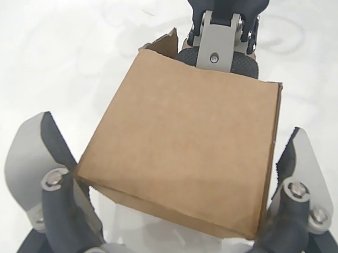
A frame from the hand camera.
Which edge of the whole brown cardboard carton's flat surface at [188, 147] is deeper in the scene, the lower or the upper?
Upper
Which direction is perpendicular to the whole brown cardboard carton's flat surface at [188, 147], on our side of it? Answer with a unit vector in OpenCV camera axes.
x=-0.03, y=-0.50, z=-0.87
